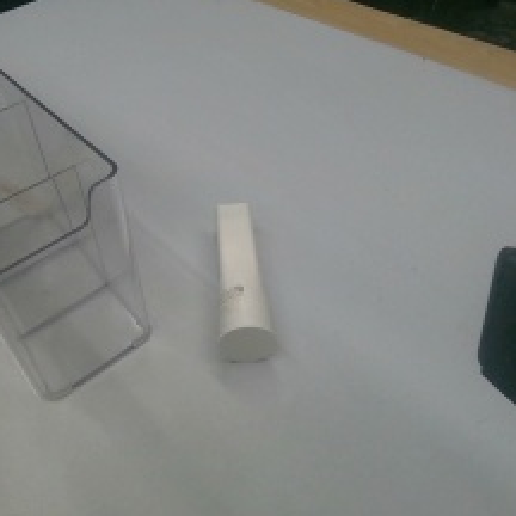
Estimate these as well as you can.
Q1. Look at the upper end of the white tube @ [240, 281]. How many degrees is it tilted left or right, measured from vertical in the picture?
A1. left by 8 degrees

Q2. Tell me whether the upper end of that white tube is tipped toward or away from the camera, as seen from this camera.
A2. away

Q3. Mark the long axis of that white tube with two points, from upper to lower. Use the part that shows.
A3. [230, 205] and [251, 360]

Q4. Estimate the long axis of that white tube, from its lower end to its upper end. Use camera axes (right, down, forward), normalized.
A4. (-0.12, -0.71, 0.69)

